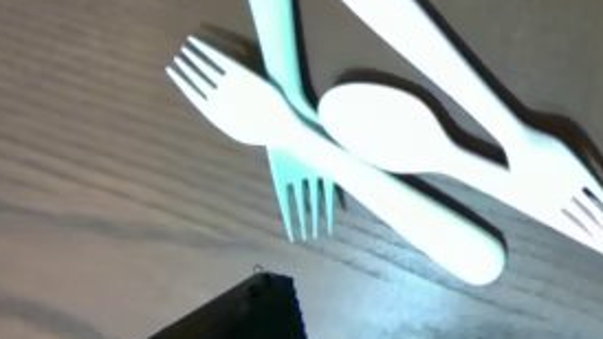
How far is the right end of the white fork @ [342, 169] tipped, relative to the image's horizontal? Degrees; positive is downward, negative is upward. 33
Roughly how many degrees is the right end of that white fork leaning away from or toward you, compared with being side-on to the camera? toward by 1 deg
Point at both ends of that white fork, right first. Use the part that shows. [499, 272] and [172, 56]
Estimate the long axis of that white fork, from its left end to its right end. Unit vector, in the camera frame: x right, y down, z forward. (0.82, 0.57, -0.06)
